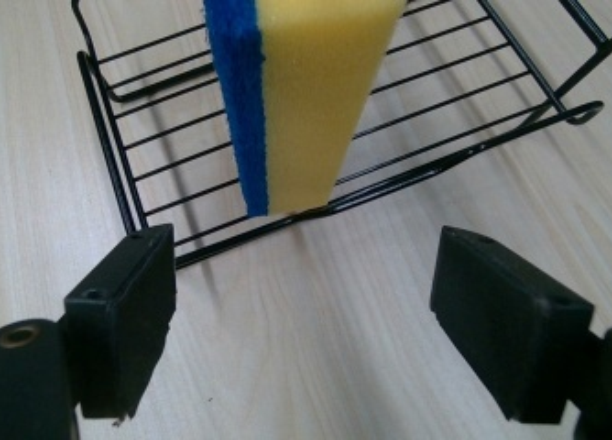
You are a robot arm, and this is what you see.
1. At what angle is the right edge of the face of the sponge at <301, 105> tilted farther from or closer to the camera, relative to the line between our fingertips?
Farther by 10°.
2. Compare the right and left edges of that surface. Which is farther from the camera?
Right.
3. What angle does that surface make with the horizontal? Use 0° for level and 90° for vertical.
89°.
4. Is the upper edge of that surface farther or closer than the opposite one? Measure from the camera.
Closer.
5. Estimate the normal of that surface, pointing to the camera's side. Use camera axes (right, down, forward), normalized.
x=0.20, y=0.94, z=-0.28
